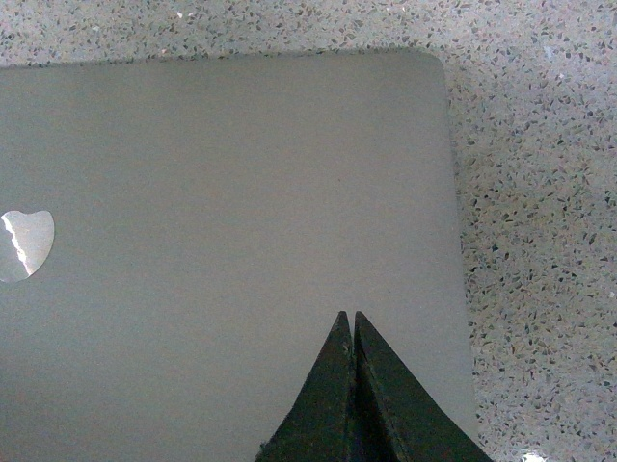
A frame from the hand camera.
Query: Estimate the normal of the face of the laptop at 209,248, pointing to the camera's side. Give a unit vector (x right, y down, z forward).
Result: x=-0.14, y=-0.11, z=-0.98
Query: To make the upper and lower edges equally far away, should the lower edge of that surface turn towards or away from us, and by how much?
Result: turn it away from us by 4 degrees
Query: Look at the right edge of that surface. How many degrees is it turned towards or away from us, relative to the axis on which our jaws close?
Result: towards us by 8 degrees
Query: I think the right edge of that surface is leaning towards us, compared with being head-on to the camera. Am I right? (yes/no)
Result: yes
